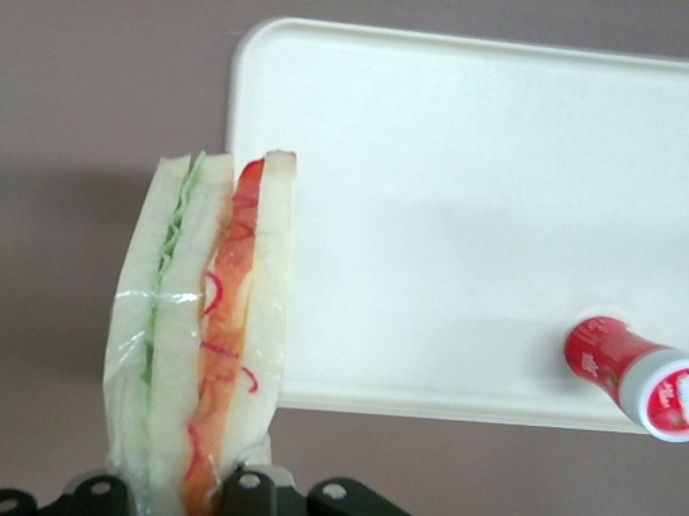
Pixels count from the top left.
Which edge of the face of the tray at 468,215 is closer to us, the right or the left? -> Left.
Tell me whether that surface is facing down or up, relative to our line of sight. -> Down.
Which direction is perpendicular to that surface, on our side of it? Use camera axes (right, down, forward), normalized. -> (0.16, 0.23, -0.96)
